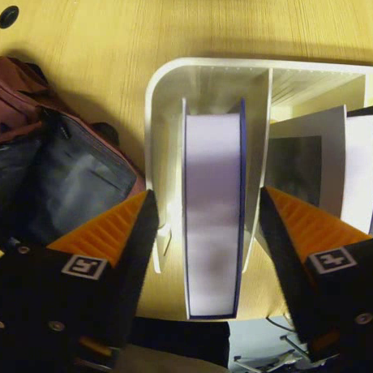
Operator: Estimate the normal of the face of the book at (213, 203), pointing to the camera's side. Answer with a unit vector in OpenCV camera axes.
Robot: (-0.04, 0.22, -0.98)
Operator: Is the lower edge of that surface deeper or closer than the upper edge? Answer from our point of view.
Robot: Deeper
